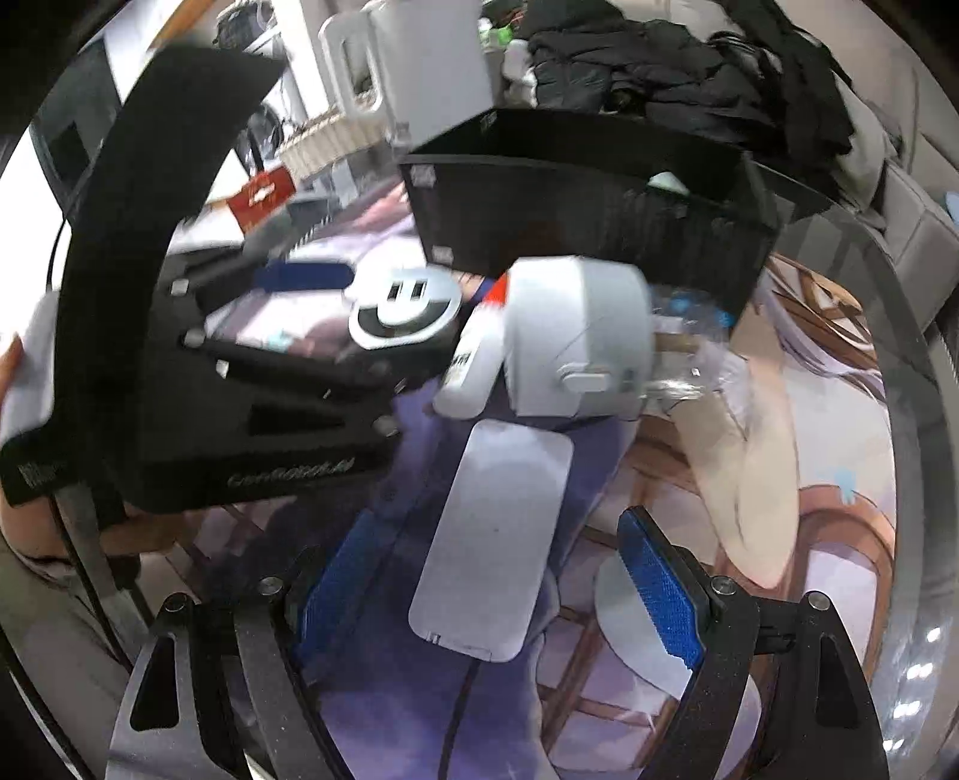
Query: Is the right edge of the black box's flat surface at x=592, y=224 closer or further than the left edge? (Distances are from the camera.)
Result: closer
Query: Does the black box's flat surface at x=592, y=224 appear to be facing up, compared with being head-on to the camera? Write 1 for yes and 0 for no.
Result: 0
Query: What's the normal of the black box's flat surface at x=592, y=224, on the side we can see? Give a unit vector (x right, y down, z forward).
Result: [-0.44, 0.78, -0.45]
